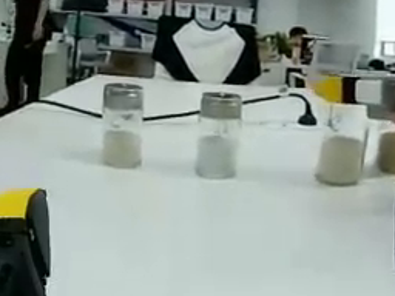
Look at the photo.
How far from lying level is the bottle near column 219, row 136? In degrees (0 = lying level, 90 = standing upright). 90°
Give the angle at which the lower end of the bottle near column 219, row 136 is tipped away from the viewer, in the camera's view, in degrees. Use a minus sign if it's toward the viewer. 17
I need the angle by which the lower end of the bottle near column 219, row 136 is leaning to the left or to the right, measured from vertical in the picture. To the left by 4°
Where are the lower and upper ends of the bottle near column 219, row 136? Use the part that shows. column 215, row 178 and column 222, row 93
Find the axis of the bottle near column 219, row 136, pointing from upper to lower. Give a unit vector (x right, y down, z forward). (-0.06, 0.95, 0.32)
